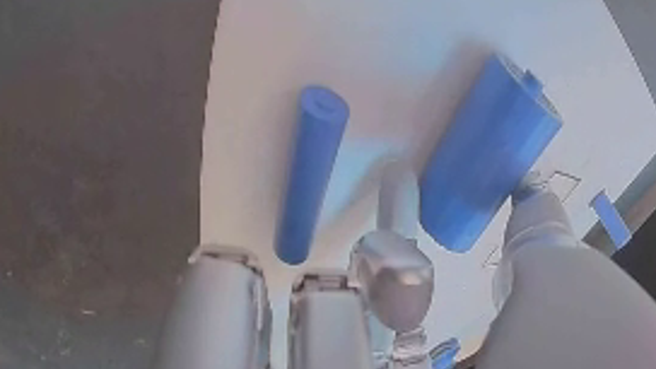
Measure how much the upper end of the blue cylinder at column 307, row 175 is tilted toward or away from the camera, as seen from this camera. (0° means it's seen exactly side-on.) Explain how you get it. Ends: upper column 328, row 88; lower column 290, row 264
Axis, lower to upper (right, down, forward): x=0.24, y=-0.75, z=-0.61
Result: 39 degrees toward
